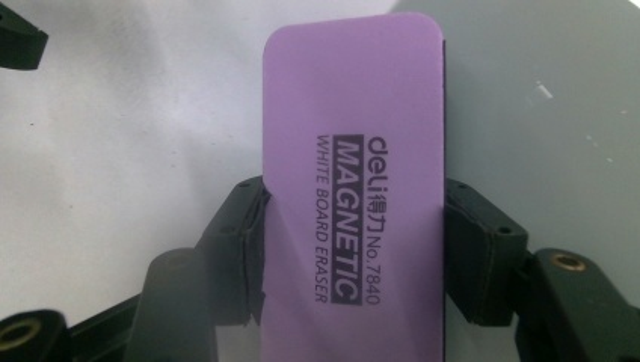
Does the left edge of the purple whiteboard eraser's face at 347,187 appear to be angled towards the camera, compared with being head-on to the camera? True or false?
false
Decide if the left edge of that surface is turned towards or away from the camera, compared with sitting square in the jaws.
away
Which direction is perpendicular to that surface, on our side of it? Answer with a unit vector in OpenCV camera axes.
x=-0.24, y=-0.02, z=-0.97
